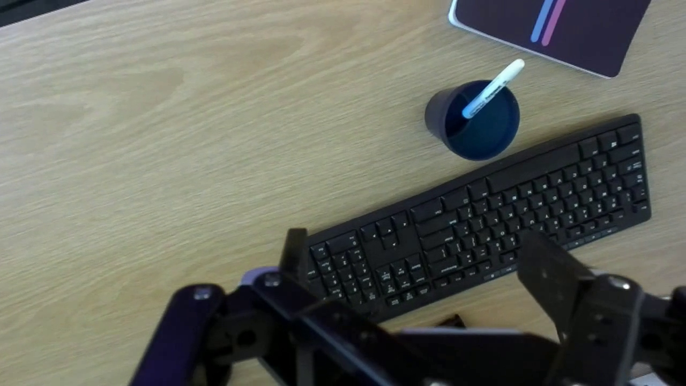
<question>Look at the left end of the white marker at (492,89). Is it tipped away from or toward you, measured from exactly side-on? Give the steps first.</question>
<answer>Ends: left (464,116); right (523,60)
Axis, right to left (right, down, forward): (-0.23, 0.31, 0.92)
Result: Away.</answer>
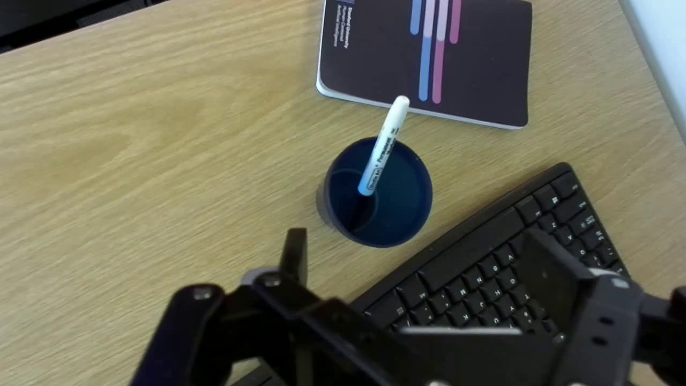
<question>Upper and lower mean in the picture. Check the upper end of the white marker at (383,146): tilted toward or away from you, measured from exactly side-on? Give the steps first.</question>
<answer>Ends: upper (404,96); lower (362,195)
Axis, lower to upper (right, down, forward): (0.25, -0.67, -0.70)
Result: Toward.</answer>
